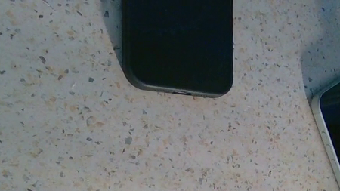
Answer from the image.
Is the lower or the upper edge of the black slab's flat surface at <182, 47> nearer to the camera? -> lower
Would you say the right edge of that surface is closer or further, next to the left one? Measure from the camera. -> further
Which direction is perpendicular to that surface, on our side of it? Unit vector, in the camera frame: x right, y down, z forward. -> [0.42, -0.25, -0.87]
